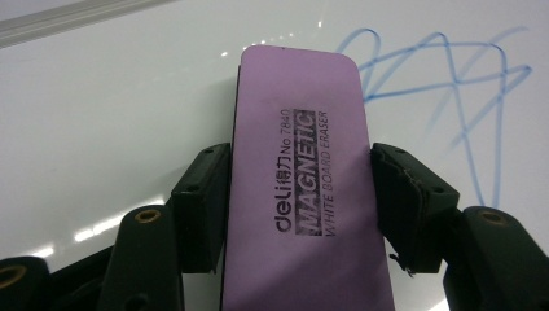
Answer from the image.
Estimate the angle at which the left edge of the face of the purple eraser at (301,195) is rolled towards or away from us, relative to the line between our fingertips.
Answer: 7 degrees towards us
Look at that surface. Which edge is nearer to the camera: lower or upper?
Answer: The lower edge
